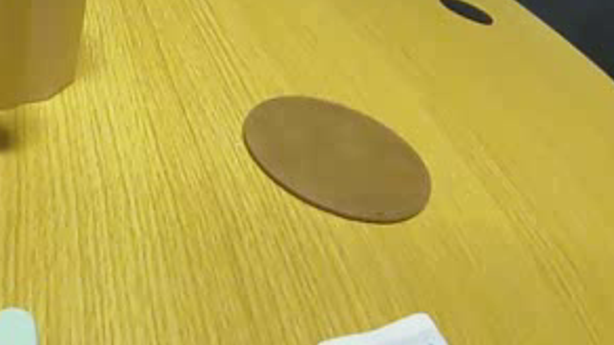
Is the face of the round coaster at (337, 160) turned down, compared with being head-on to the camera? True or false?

False.

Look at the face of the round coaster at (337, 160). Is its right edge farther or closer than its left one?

Farther.

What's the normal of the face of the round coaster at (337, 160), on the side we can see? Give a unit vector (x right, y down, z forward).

(0.33, -0.73, -0.59)

